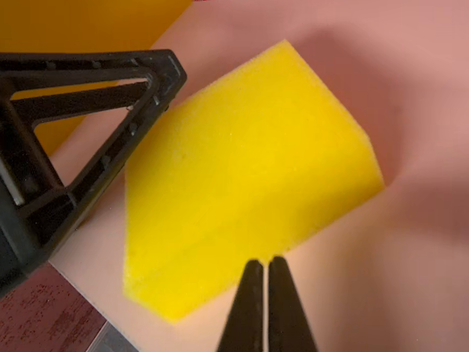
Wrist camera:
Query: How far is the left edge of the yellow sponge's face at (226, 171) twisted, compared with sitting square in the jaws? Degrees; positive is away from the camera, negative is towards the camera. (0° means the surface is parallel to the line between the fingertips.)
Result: 25
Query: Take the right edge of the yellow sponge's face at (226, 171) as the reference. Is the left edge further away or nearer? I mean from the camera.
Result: further away
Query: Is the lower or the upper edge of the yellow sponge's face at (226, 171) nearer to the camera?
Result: the lower edge
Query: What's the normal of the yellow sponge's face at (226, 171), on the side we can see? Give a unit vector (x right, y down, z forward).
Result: (-0.46, -0.53, -0.71)
